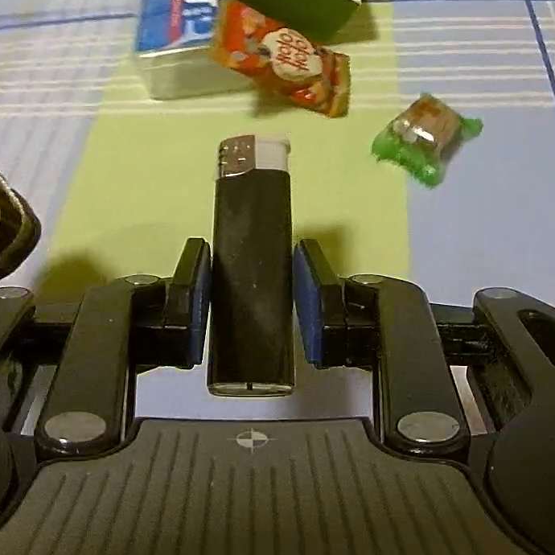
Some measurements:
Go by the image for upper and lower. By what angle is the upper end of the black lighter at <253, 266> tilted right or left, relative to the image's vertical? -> Left by 1 deg
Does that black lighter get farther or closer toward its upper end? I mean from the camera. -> Farther
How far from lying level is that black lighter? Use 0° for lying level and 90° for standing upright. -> 3 deg
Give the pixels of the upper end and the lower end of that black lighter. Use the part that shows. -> <250, 136> and <256, 396>
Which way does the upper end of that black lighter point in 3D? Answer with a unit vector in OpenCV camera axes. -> [-0.04, -0.92, 0.38]
